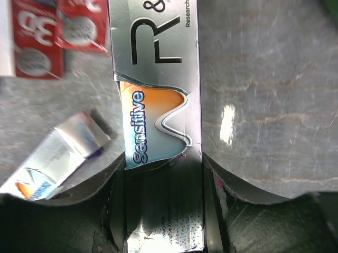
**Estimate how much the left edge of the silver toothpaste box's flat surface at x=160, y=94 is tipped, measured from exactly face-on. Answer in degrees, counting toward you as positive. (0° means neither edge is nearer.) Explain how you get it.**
Normal (right, down, forward): (0.10, 0.11, -0.99)
Result: 4

